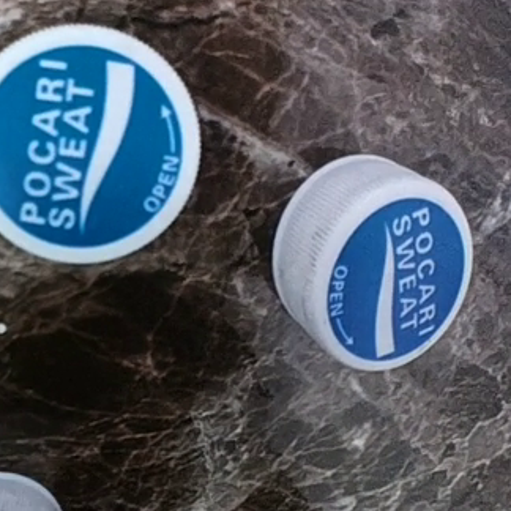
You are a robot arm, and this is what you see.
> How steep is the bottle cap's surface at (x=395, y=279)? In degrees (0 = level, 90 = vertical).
3°
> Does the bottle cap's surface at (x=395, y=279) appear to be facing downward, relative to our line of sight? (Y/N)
Y
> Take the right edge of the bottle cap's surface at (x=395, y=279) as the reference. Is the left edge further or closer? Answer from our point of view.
closer
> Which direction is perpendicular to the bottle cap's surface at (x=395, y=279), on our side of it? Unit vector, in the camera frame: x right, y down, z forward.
x=0.38, y=0.28, z=-0.88
